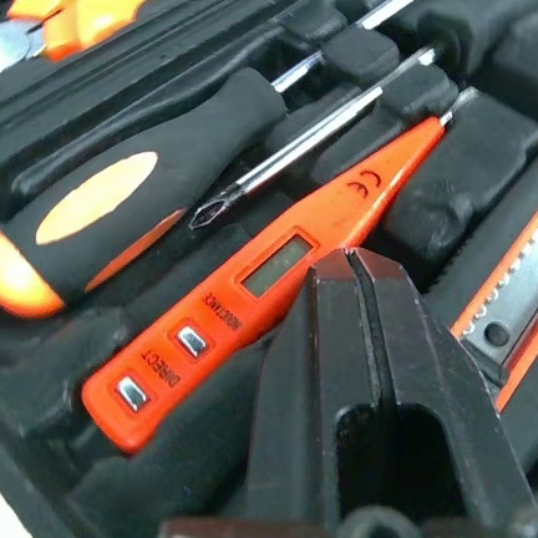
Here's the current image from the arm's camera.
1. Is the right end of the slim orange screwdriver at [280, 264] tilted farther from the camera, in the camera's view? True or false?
true
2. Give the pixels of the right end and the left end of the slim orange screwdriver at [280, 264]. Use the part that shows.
[452, 115] and [96, 423]
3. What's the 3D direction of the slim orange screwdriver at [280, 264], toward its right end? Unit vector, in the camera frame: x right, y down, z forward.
x=0.73, y=-0.63, z=0.28
